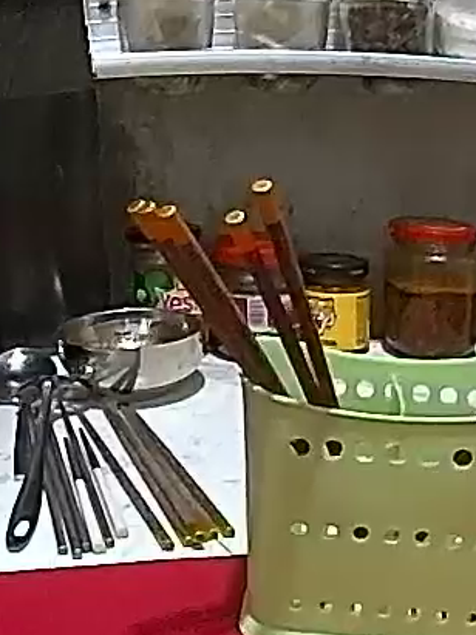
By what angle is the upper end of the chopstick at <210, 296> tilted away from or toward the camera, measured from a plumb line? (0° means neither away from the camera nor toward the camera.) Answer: 26 deg toward
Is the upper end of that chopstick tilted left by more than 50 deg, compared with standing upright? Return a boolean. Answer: false
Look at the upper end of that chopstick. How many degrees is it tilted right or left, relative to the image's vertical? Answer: 33 deg left
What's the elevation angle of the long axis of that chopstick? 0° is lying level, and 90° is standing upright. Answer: 55 deg
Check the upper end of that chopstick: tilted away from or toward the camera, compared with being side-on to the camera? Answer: toward
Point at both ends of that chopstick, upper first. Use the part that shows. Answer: <142, 196> and <275, 399>
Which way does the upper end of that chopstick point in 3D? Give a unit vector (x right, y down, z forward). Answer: [-0.41, -0.68, -0.61]
